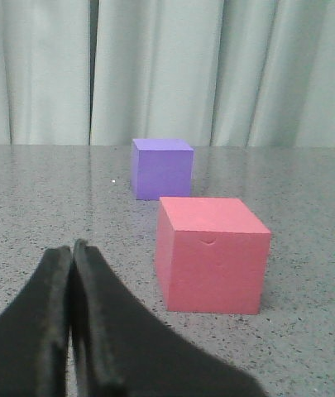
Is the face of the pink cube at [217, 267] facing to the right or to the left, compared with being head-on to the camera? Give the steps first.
Normal (right, down, forward): (0.14, 0.37, -0.92)
Result: right

